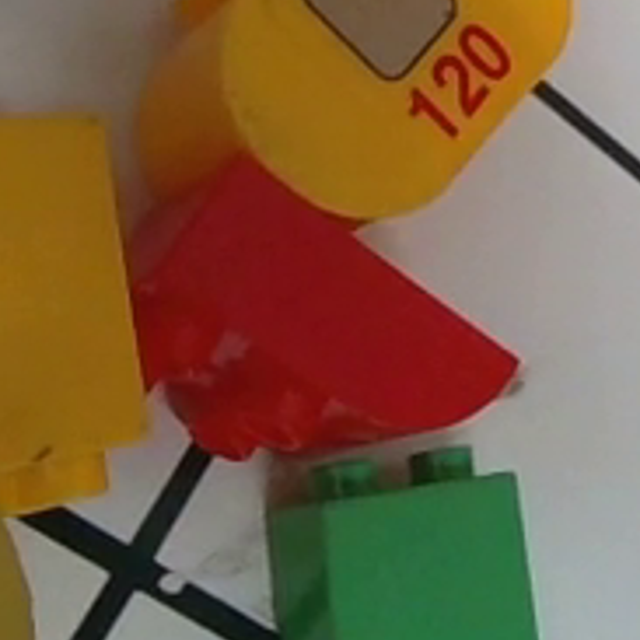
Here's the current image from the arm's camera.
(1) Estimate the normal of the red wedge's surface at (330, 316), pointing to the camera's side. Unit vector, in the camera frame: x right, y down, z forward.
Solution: (0.42, -0.15, -0.90)
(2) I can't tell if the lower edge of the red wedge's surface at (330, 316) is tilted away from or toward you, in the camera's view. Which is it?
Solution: toward me
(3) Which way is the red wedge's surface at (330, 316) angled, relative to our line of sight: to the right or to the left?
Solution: to the right
